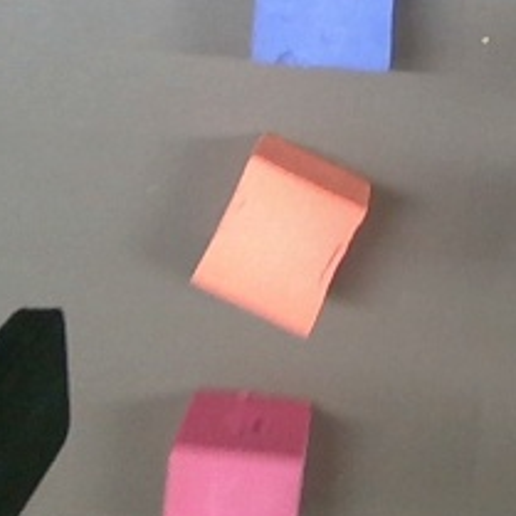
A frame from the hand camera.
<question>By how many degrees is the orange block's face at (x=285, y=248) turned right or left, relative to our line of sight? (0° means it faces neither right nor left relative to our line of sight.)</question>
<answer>Left by 7°.</answer>
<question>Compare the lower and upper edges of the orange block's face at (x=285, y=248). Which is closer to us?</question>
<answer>Upper.</answer>
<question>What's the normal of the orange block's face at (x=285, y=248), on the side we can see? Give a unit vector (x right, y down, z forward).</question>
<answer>x=-0.15, y=0.21, z=-0.97</answer>
